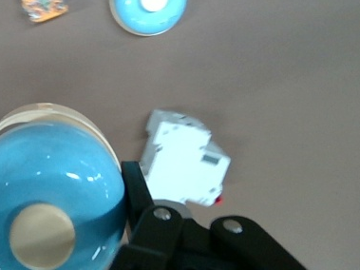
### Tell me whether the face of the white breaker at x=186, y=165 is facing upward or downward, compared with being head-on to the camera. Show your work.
Normal (right, down, forward): x=0.23, y=0.32, z=-0.92
Result: downward

